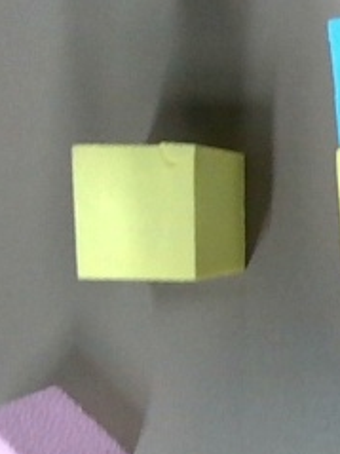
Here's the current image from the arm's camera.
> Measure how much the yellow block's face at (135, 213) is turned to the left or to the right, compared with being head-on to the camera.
30° left
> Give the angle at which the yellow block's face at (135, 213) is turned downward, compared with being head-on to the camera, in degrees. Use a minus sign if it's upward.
1
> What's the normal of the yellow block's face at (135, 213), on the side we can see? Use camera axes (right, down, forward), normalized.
x=-0.46, y=0.04, z=-0.89
